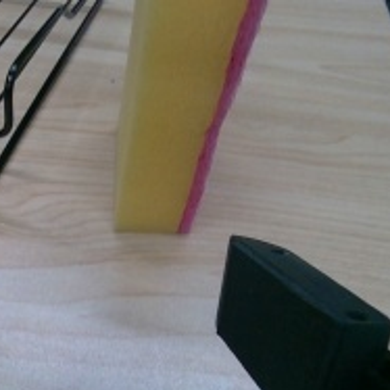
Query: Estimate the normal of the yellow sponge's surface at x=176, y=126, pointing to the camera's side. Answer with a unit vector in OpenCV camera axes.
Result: (0.08, 0.73, -0.68)
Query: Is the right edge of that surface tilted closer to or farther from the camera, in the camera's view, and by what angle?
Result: 5 degrees farther from the camera
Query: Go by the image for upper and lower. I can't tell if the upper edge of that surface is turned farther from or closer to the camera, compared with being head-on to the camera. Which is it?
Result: closer to the camera
